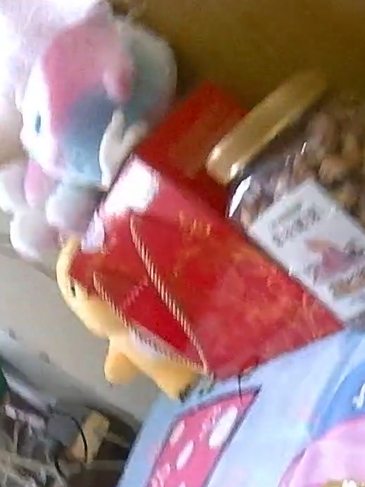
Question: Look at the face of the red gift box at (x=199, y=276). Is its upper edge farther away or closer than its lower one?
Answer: Closer.

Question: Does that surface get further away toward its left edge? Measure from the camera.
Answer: Yes.

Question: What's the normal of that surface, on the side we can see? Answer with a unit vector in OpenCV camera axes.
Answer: [-0.46, 0.66, -0.60]

